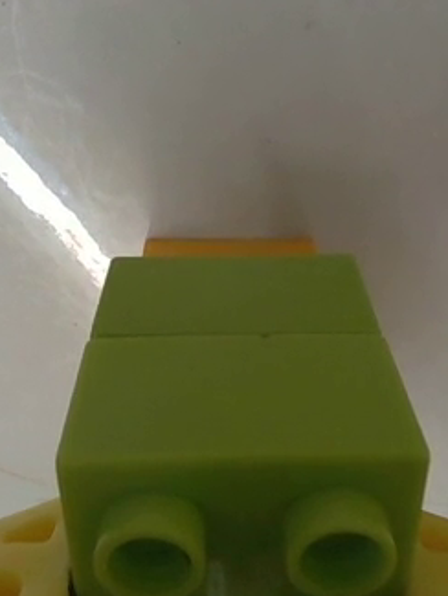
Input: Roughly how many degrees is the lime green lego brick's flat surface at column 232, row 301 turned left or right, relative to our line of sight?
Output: Left by 2 deg
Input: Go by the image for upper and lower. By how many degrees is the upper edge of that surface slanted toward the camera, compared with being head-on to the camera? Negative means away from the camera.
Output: -59
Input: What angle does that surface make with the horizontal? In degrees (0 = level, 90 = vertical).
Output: 89 deg
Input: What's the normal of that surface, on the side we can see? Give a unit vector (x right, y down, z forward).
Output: x=-0.02, y=-0.86, z=-0.51
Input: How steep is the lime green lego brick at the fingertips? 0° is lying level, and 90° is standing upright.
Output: 1 deg
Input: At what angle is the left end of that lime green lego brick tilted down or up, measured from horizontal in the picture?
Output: Down by 1 deg
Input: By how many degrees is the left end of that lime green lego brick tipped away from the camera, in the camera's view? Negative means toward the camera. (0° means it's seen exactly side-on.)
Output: 1
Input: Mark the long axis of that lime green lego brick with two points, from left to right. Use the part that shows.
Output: column 92, row 297 and column 376, row 295
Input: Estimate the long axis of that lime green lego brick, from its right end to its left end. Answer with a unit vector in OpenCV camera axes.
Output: x=-1.00, y=0.01, z=0.02
